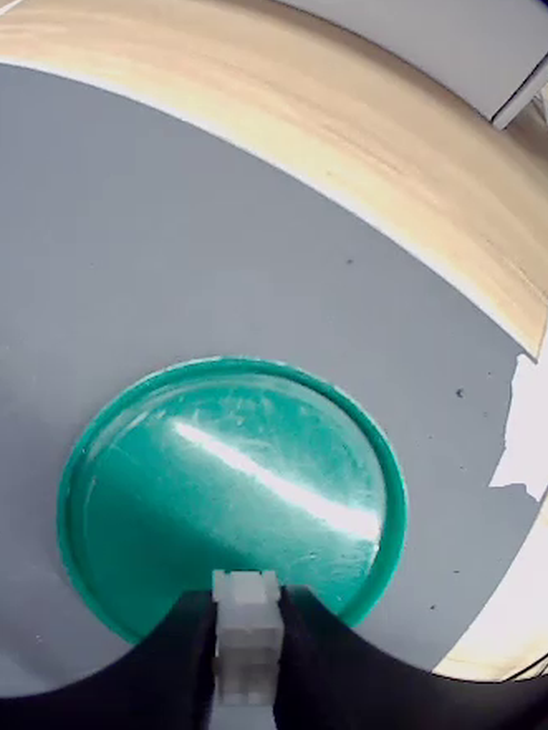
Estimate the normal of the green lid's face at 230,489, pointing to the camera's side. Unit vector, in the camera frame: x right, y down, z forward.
[0.13, -0.15, -0.98]
